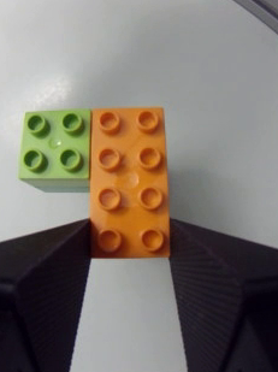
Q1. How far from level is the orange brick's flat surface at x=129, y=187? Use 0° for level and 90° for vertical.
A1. 7 deg

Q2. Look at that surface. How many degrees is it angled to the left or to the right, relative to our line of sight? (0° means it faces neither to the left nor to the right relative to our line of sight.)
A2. 2 deg left

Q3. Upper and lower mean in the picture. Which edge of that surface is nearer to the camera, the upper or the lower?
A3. lower

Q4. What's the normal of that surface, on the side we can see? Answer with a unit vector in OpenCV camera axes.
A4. x=0.00, y=-0.17, z=-0.99

